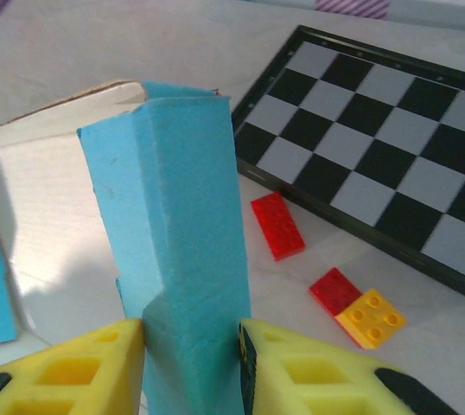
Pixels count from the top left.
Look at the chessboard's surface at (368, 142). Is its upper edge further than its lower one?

Yep.

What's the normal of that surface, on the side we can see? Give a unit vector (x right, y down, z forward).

x=-0.14, y=-0.37, z=-0.92

